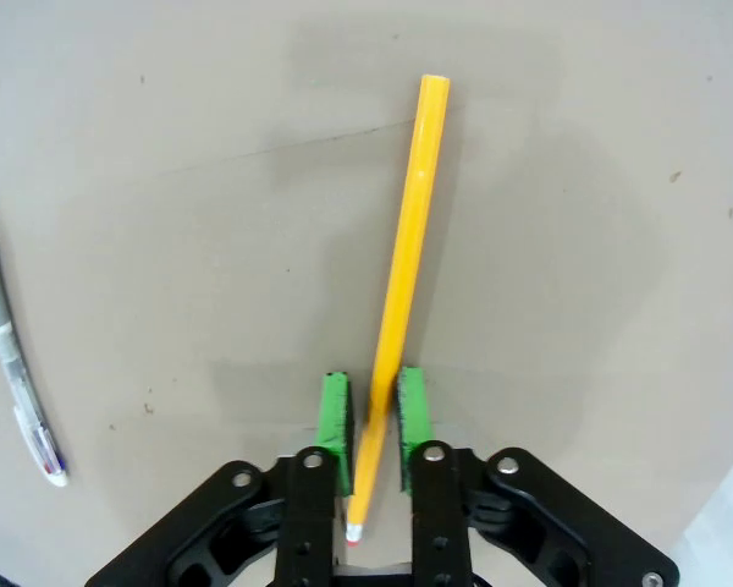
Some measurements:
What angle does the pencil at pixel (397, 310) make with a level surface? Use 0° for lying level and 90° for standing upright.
1°.
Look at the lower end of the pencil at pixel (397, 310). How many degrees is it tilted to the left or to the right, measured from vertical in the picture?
10° to the left.
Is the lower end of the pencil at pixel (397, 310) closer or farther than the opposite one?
Farther.
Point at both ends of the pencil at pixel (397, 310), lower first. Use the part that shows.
(352, 543) and (437, 76)
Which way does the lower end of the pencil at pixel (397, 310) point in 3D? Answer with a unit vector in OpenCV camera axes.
x=-0.14, y=0.91, z=0.38
